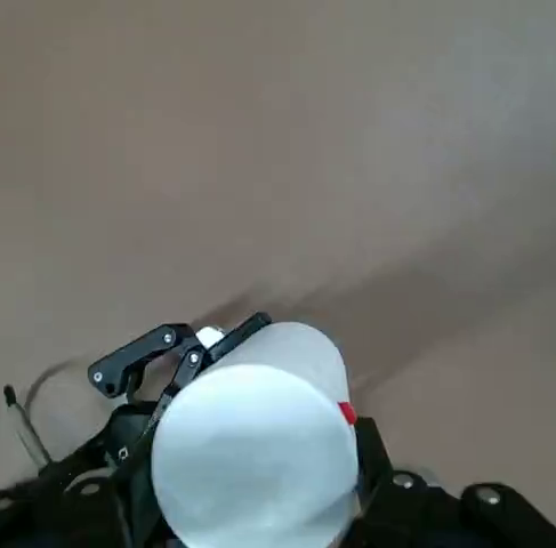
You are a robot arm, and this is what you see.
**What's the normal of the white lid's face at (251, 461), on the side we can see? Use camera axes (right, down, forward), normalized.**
[-0.09, 0.06, -0.99]

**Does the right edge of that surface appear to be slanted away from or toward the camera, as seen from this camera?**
Toward the camera.

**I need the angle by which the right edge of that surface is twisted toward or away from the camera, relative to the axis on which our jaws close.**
3 degrees toward the camera.

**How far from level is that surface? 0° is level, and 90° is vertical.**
5 degrees.

